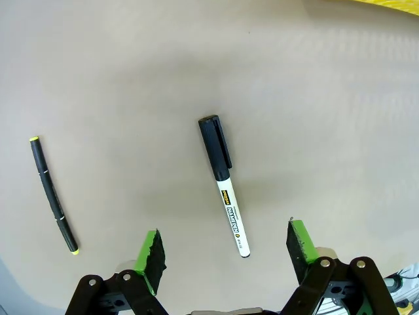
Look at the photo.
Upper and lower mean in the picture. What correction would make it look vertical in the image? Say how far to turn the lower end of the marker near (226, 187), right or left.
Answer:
Turn it 14 degrees left
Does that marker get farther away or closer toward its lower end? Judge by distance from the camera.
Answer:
Farther away
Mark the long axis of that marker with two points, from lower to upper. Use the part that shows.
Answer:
(244, 257) and (207, 116)
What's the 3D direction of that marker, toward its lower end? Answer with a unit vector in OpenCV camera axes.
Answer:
x=0.25, y=0.90, z=0.35
